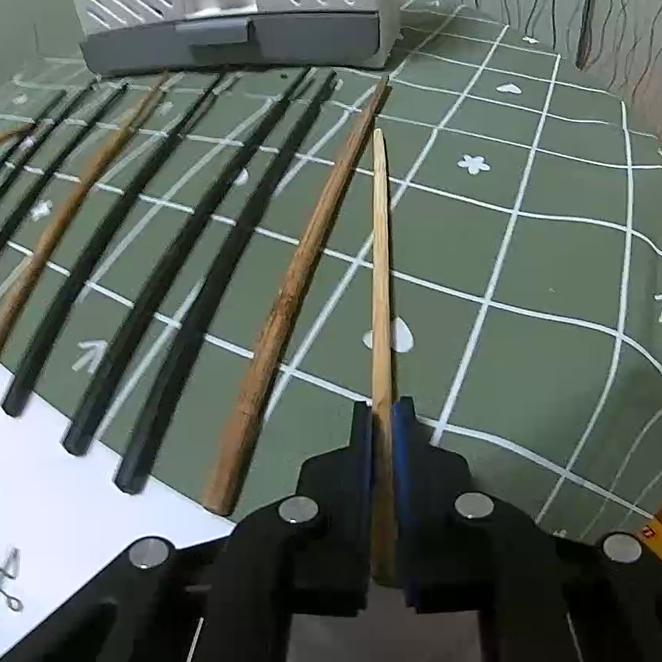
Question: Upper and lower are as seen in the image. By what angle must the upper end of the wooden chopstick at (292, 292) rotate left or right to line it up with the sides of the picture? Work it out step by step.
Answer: Ends: upper (382, 76); lower (214, 512)
Result: turn it left by 21 deg

